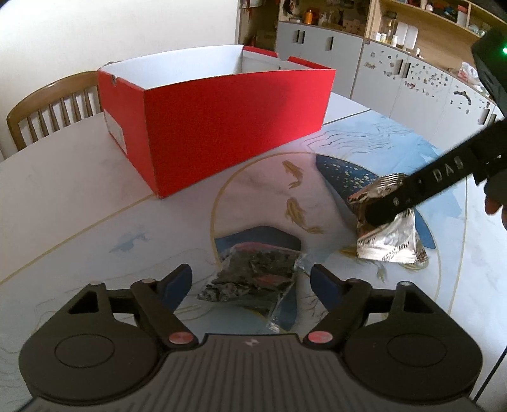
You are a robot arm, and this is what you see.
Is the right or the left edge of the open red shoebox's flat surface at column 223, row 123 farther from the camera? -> right
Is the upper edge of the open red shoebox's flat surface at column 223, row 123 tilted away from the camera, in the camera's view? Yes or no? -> no
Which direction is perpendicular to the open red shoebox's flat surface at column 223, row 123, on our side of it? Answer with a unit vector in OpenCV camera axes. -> (0.67, 0.59, -0.45)
